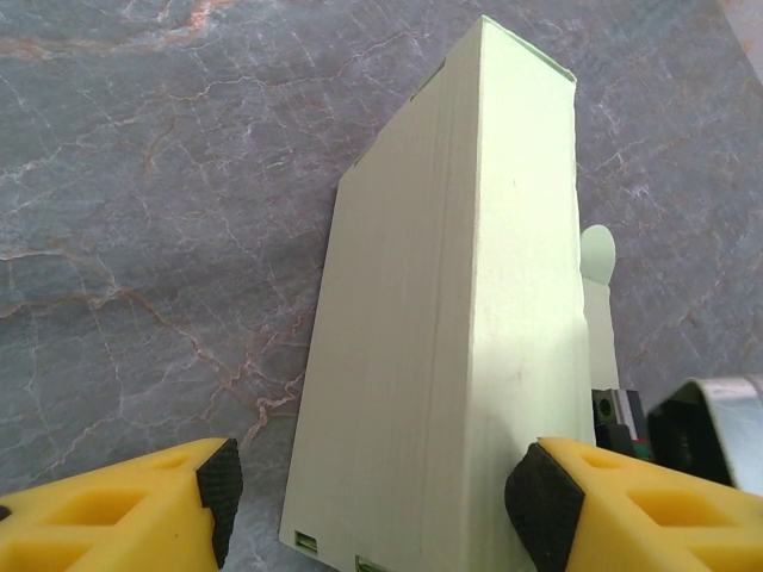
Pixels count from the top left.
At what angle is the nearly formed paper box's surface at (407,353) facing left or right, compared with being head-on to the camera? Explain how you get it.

Normal (right, down, forward): x=-0.86, y=-0.27, z=-0.43
Result: Left by 59°.

